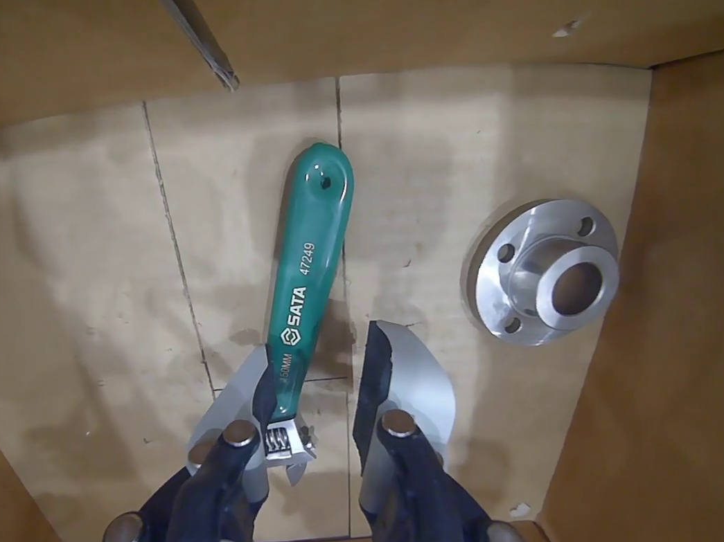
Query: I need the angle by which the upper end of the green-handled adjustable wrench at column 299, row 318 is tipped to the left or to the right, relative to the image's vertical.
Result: 7 degrees to the right
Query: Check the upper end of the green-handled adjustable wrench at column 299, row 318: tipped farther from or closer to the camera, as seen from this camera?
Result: closer to the camera
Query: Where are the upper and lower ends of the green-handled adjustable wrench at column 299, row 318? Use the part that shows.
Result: column 322, row 143 and column 278, row 482
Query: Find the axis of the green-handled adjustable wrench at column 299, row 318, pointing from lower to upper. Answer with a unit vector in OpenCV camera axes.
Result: [0.19, -0.96, -0.21]
